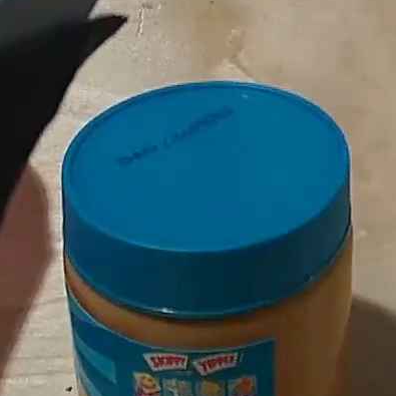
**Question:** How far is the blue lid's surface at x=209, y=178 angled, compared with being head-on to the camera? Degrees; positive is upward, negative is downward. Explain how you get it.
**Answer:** Normal (right, down, forward): (-0.04, -0.78, -0.63)
Result: 52

